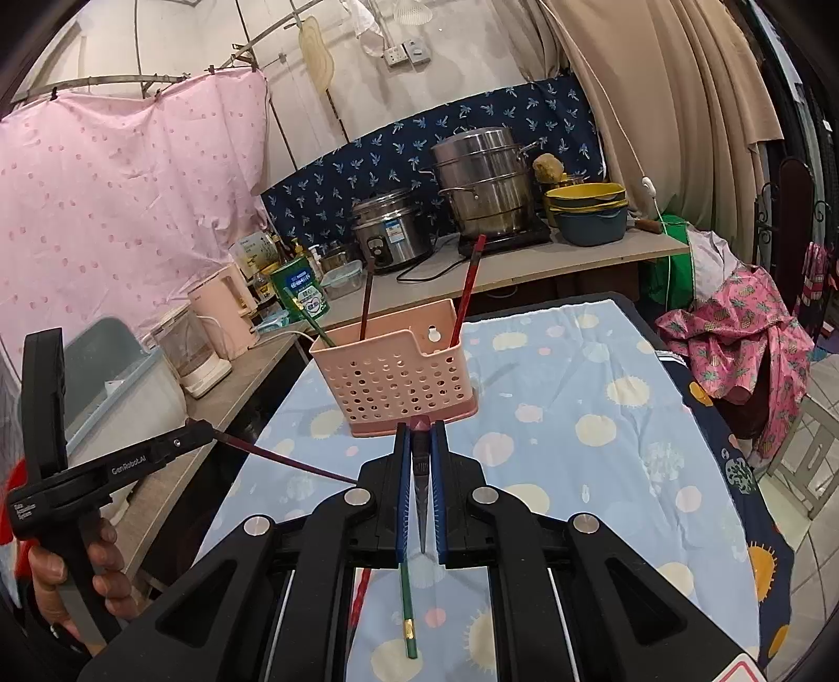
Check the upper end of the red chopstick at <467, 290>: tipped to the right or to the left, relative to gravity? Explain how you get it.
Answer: Ends: upper <481, 233>; lower <452, 347>
Axis, lower to upper (right, down, forward): (0.22, -0.94, -0.25)
Up: (-0.31, -0.83, -0.47)
Result: to the right
